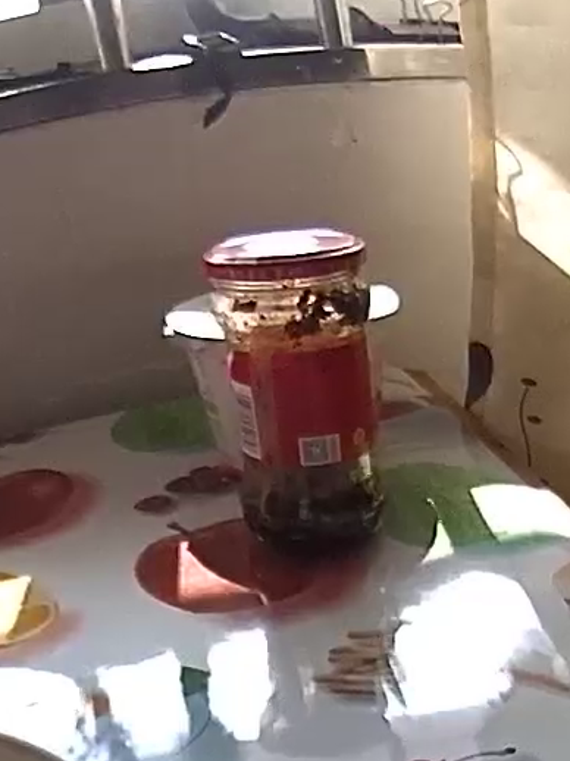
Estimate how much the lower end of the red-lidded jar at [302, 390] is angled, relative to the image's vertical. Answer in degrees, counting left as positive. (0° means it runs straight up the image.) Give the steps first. Ends: lower [324, 550]; upper [274, 231]
Result: -9
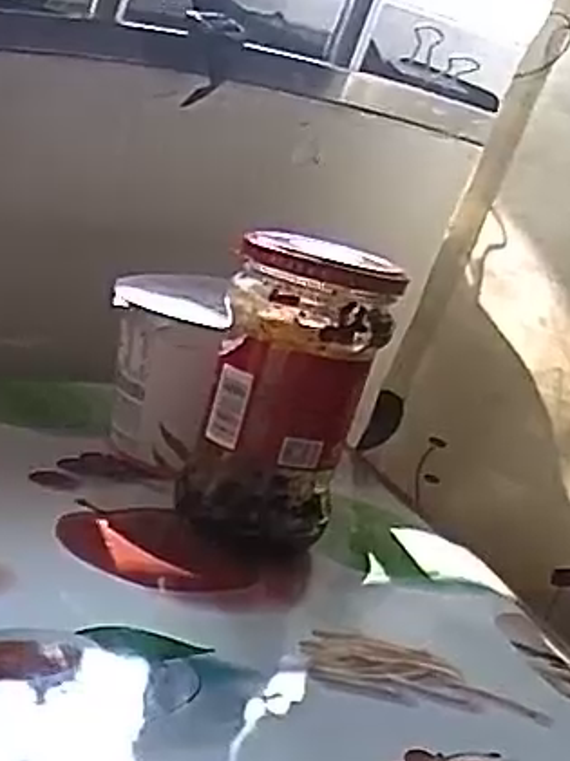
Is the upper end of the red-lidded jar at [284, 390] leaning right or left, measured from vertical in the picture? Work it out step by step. Ends: upper [324, 238]; lower [247, 545]
Result: Right
